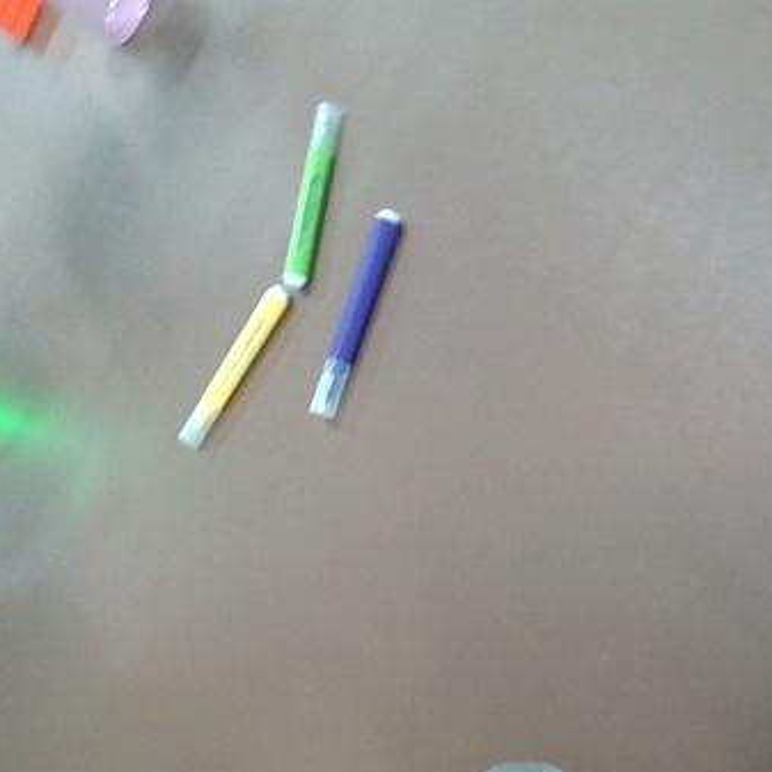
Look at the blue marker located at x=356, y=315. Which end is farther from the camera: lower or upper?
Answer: the upper end
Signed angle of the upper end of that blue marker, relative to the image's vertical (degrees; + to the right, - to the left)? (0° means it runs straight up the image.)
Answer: 20
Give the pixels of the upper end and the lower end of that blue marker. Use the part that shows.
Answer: x=394, y=211 and x=320, y=416
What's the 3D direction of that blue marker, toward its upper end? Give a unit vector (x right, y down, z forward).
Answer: (0.35, -0.93, 0.08)
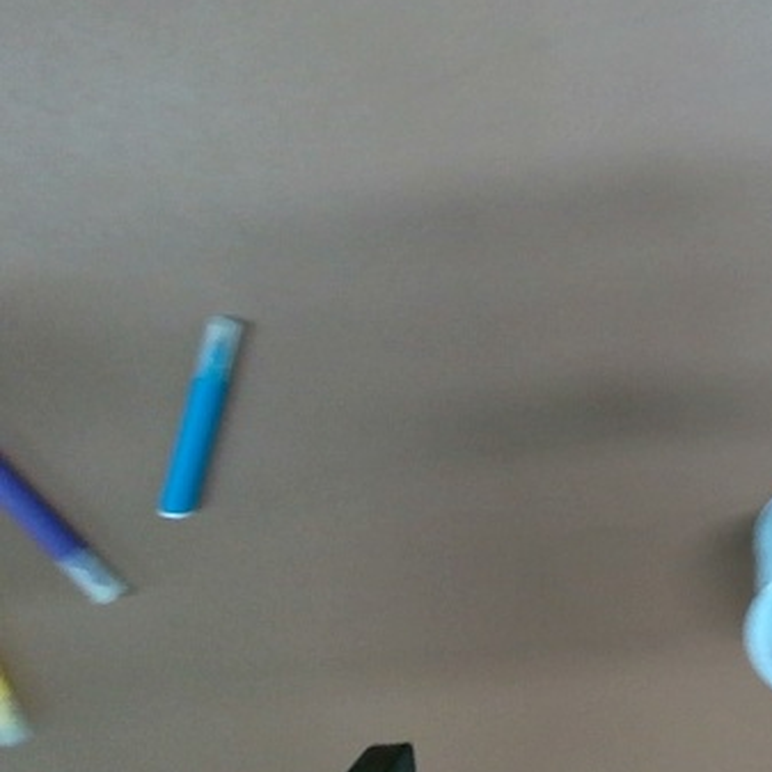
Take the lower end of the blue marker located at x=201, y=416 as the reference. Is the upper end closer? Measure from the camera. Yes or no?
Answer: yes
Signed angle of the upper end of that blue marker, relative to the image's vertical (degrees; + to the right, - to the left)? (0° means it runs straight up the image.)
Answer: 15
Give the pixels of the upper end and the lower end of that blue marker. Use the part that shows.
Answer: x=227, y=317 and x=175, y=518
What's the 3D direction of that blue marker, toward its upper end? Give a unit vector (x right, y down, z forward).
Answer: (0.28, -0.88, -0.37)
